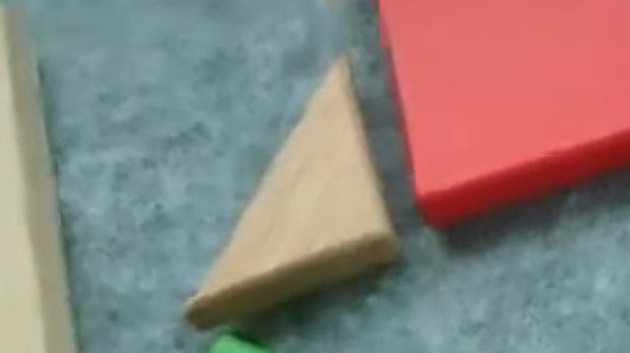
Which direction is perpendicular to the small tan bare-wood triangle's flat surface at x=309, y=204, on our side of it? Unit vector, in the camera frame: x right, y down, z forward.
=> x=-0.36, y=-0.52, z=-0.78
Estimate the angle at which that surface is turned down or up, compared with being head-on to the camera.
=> 32° up.
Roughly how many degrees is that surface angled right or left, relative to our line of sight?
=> 25° left.
